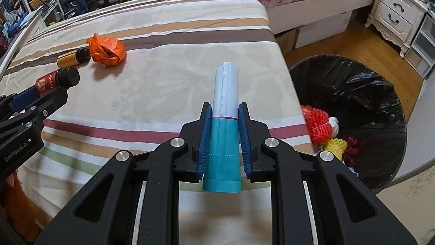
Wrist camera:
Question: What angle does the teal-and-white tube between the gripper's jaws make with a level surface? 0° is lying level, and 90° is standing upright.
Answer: 0 degrees

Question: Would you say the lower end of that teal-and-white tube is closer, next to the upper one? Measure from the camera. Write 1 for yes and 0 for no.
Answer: 1

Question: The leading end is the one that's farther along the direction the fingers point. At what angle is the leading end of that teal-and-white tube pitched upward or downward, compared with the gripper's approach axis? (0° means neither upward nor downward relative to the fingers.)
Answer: 32 degrees upward

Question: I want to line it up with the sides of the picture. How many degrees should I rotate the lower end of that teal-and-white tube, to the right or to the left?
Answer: turn it 1 degree to the right

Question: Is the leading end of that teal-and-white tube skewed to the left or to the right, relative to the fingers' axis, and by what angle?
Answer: 1 degree to the right

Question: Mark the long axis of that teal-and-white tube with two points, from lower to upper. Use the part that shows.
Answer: (223, 192) and (226, 62)

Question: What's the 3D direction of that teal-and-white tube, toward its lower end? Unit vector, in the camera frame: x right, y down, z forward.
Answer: (-0.04, 0.91, -0.42)

